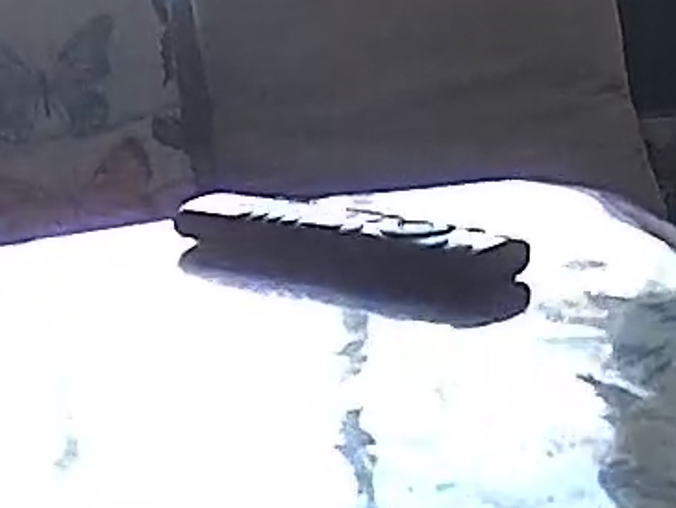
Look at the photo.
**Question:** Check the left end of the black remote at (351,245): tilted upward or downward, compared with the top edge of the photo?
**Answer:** Up

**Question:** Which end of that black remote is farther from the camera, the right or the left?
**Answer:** Left

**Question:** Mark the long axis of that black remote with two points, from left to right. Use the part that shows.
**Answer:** (174,221) and (527,273)

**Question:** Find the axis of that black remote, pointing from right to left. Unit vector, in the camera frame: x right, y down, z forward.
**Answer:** x=-0.76, y=-0.12, z=0.63

